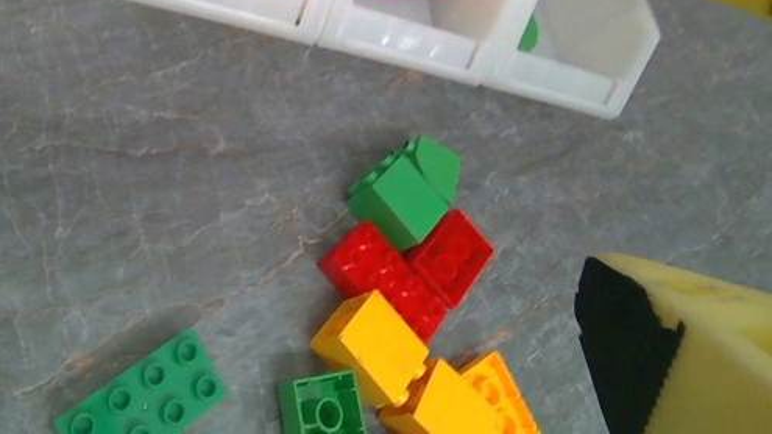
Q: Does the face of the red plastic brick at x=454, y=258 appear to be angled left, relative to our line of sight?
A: no
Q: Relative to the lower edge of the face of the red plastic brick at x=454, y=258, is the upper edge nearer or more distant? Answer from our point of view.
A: more distant
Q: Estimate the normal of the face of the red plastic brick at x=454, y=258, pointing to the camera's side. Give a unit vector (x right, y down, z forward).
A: (0.53, -0.19, -0.83)
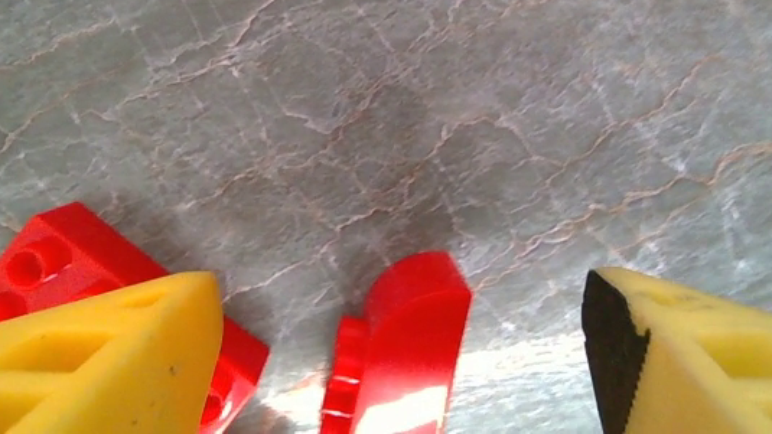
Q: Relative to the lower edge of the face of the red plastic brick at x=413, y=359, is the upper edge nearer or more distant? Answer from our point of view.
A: nearer
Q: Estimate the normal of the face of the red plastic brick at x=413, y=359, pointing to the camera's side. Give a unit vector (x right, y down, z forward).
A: (0.03, 0.28, -0.96)
